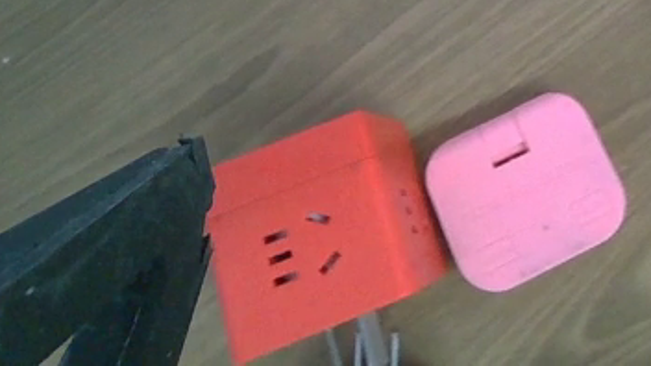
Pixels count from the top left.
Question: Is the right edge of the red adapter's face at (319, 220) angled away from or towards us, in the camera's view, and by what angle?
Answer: Towards us by 21 degrees

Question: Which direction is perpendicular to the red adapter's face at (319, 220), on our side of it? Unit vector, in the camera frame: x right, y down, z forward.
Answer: [-0.35, -0.01, -0.94]

